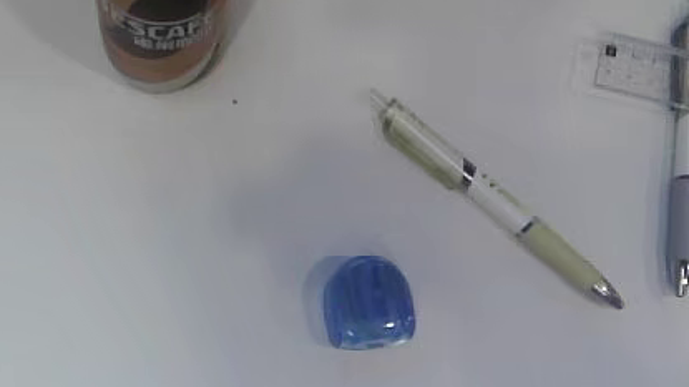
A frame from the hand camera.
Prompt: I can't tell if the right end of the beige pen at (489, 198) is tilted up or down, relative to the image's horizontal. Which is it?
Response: Down

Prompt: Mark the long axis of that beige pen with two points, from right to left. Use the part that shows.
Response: (623, 306) and (366, 98)

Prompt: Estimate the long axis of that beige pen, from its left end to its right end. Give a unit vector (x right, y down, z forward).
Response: [0.76, 0.65, -0.06]

